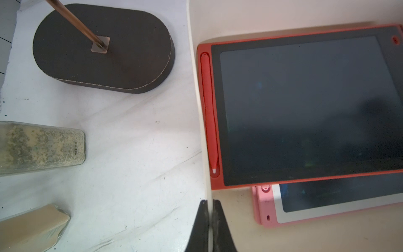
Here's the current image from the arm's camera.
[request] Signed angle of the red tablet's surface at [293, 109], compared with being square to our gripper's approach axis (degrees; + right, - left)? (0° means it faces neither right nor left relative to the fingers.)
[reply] -1
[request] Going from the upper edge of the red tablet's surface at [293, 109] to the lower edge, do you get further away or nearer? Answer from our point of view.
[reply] Nearer
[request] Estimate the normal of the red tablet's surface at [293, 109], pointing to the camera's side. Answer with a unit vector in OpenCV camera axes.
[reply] x=-0.05, y=-0.11, z=-0.99
